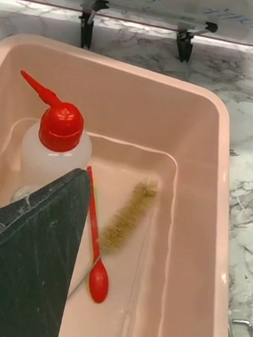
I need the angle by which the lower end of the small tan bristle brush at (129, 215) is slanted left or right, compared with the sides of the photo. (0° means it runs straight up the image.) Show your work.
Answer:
Ends: lower (103, 253); upper (154, 180)
Result: 35° left
